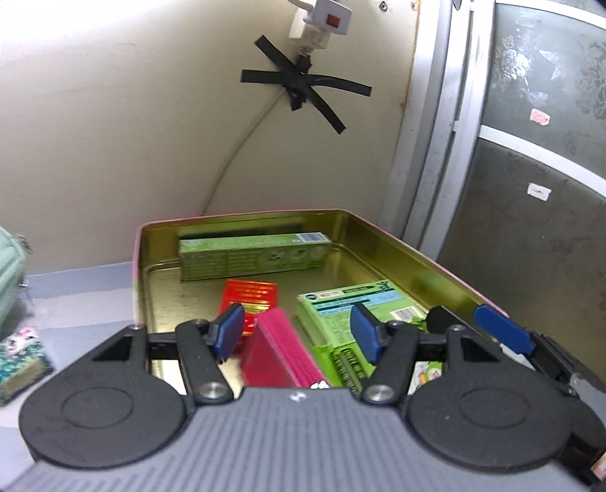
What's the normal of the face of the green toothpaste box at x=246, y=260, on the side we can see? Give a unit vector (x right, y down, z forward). [0.44, 0.34, -0.83]
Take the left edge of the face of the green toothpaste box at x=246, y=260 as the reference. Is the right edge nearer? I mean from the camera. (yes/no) no
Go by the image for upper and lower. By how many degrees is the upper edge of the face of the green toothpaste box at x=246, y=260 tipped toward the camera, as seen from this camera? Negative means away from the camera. 23
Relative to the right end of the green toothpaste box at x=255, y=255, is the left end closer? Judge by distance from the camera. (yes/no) yes
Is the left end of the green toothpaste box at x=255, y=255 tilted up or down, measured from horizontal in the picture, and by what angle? 6 degrees down
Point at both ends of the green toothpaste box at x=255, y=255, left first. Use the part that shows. x=179, y=263 and x=332, y=246
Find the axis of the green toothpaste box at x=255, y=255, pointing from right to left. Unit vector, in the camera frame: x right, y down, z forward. [-0.89, 0.10, -0.45]
